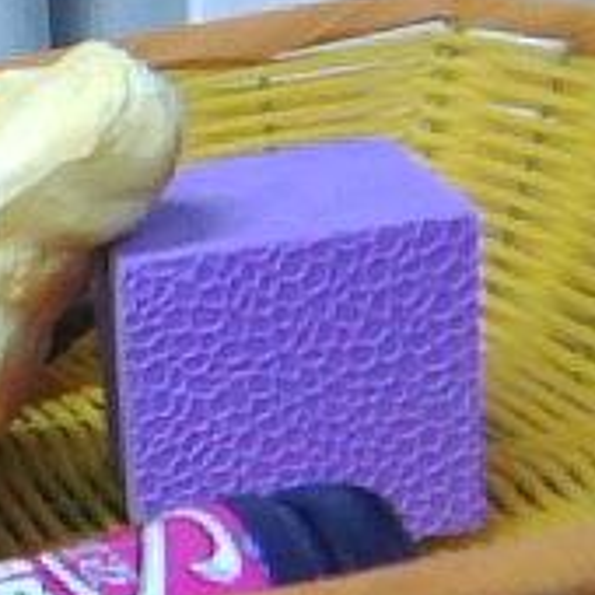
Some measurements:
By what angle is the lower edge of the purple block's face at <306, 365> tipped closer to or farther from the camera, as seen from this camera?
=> 20° farther
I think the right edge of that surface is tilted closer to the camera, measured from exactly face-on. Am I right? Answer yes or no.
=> No
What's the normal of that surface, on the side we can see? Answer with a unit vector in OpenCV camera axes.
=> x=0.20, y=0.29, z=-0.93
